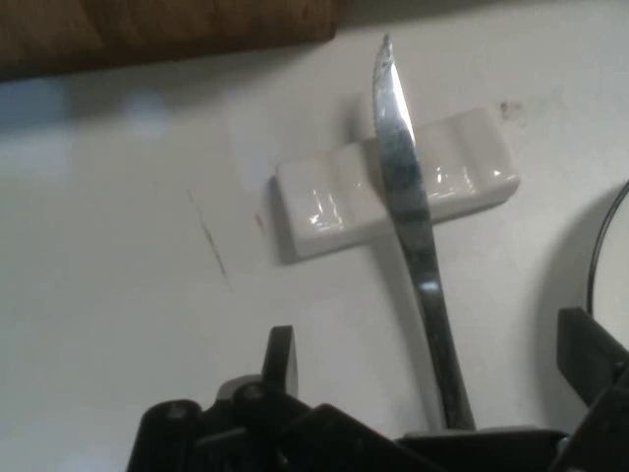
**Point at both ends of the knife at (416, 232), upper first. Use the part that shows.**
(373, 38) and (460, 431)

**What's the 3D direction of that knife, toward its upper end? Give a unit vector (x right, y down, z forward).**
(-0.20, -0.98, 0.08)

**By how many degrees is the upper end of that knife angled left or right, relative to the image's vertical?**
13° left

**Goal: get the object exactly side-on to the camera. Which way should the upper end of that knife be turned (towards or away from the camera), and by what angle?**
turn it 3° towards the camera

